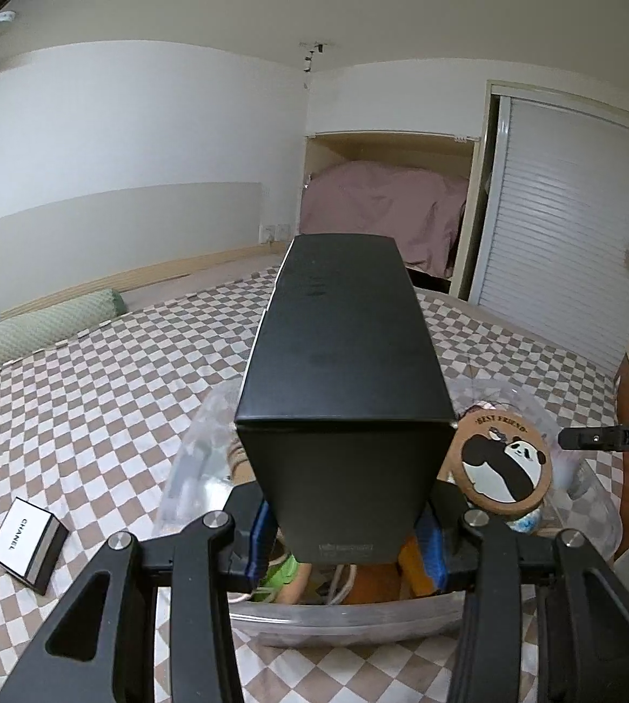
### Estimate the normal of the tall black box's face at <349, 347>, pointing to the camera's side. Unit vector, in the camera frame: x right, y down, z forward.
x=-0.06, y=-0.77, z=-0.64

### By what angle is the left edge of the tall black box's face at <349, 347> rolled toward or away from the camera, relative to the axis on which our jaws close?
1° away

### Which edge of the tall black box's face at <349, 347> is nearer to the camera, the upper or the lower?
lower

